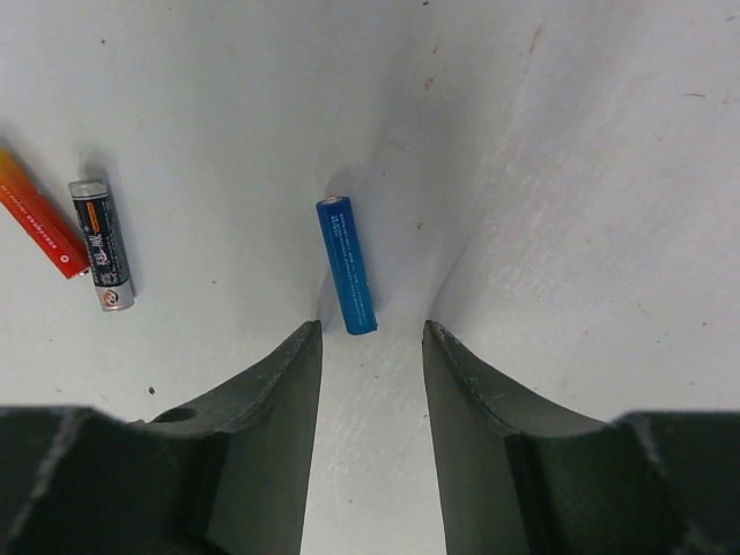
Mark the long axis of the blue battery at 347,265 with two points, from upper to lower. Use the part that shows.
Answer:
331,196 and 362,334
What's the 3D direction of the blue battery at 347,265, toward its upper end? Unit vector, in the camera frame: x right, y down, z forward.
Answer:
[-0.19, -0.91, -0.37]
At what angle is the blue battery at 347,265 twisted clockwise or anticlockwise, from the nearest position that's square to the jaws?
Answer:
Anticlockwise by 11 degrees.
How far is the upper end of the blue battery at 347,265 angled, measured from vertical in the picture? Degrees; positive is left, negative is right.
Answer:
13
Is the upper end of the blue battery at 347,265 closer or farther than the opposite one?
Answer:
Closer.
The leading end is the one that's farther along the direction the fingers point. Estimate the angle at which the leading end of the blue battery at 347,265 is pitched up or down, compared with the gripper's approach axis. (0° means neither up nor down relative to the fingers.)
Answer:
Up by 61 degrees.
